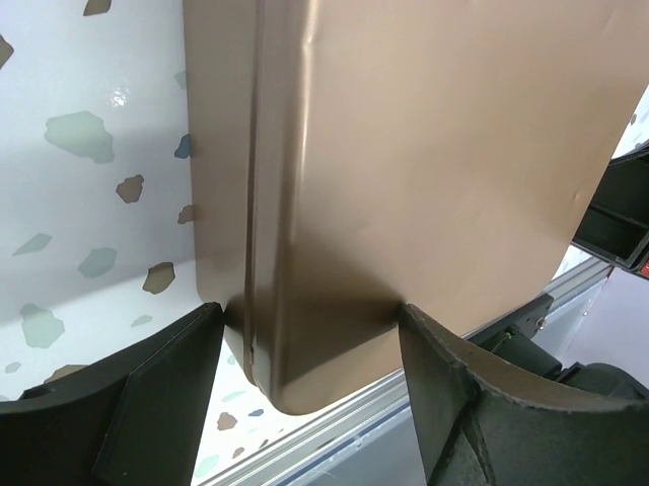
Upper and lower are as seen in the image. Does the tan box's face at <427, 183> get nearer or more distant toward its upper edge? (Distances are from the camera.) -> nearer
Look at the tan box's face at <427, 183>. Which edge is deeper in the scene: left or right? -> right
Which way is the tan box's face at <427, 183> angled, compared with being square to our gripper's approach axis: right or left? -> right
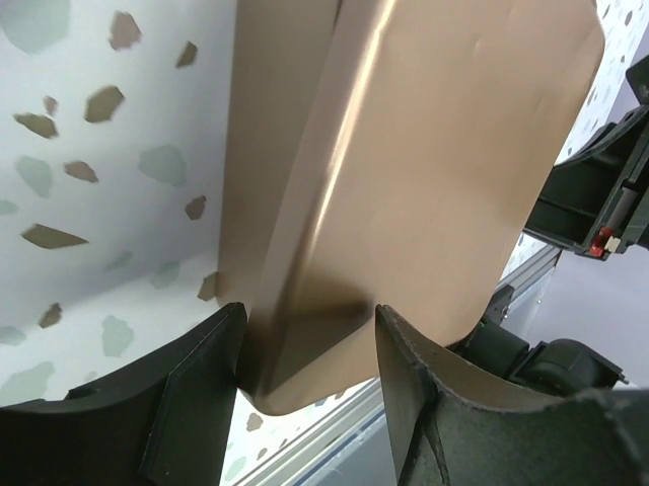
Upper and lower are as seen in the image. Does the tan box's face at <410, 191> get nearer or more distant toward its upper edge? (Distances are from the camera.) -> nearer
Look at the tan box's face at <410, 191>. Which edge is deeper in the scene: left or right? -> right
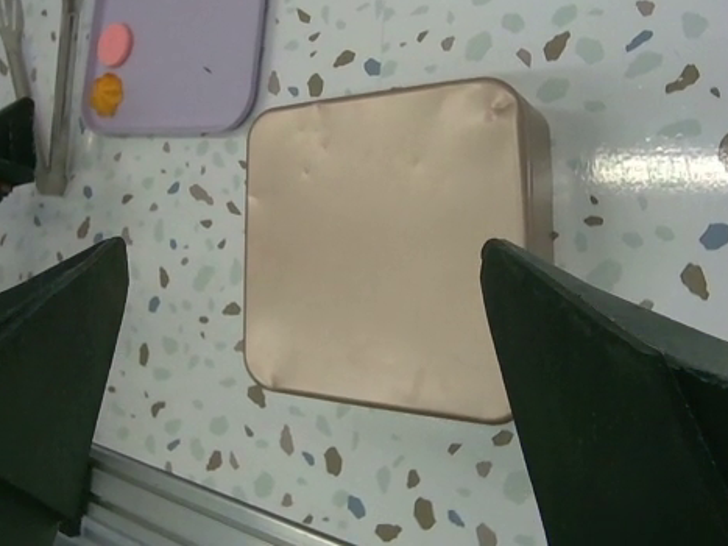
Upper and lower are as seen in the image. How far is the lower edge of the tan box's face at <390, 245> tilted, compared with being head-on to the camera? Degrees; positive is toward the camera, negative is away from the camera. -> 2
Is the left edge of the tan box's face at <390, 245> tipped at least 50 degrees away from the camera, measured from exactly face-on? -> no
